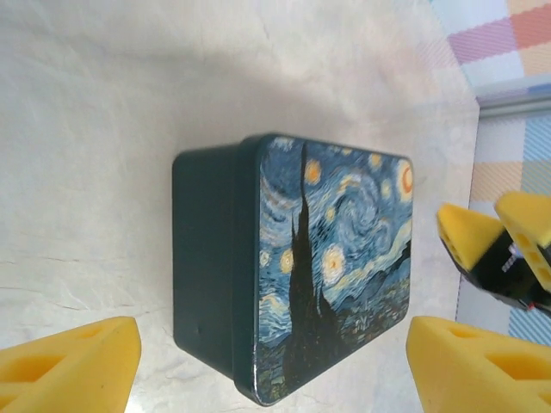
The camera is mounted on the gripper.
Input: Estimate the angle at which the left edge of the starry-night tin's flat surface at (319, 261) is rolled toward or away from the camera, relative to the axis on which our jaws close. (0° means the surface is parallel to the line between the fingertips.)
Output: Toward by 46°.
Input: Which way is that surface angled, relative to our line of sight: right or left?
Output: Right.
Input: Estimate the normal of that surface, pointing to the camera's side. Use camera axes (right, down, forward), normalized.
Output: (0.73, 0.04, -0.69)
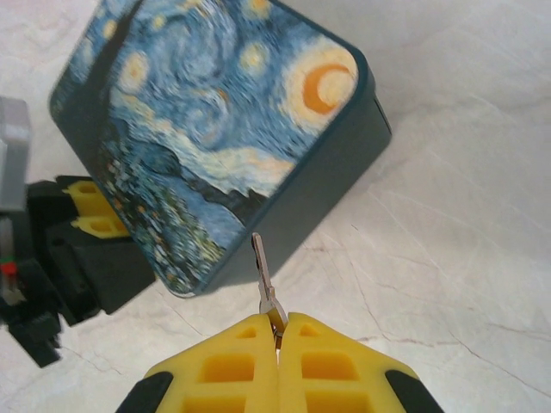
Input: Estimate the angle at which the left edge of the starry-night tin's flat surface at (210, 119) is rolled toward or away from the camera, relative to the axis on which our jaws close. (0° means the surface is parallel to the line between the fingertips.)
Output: Away by 27°.
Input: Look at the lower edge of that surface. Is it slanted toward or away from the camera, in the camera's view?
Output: Toward.
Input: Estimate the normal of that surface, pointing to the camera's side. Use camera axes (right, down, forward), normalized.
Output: (-0.45, -0.11, -0.89)
